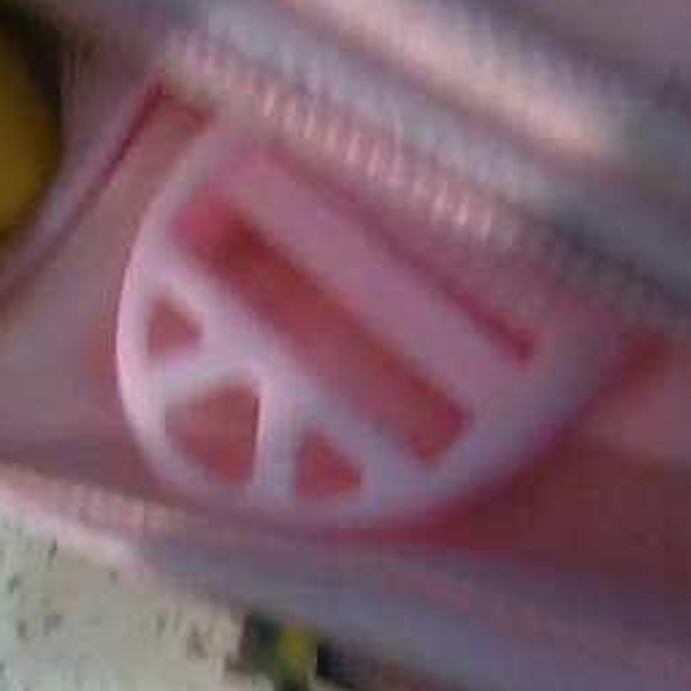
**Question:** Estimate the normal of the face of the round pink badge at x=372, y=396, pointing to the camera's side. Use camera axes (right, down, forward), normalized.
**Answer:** [-0.31, -0.05, -0.95]

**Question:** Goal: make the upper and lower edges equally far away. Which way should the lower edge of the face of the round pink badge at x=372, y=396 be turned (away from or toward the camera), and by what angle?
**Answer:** 0°

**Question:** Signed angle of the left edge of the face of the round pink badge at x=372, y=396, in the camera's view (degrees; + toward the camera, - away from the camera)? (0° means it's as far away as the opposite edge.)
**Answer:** -16

